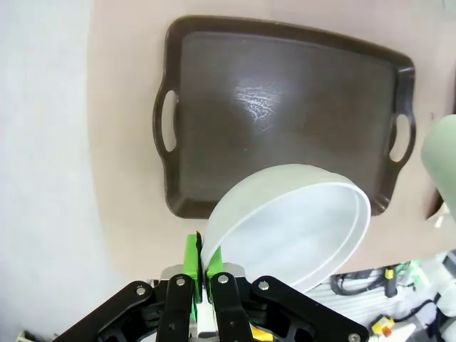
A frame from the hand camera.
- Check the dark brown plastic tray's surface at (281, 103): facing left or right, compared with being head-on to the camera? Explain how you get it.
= Normal (right, down, forward): (0.08, 0.35, -0.93)
Result: Right
